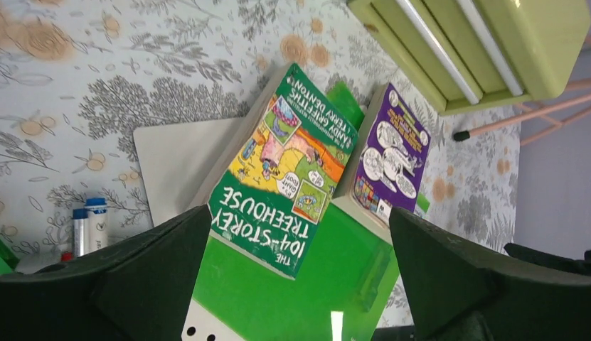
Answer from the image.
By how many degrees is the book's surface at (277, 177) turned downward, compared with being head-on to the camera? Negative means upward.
-3

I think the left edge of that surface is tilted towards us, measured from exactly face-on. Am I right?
yes

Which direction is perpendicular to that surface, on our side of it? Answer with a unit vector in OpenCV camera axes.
[0.61, -0.07, -0.79]

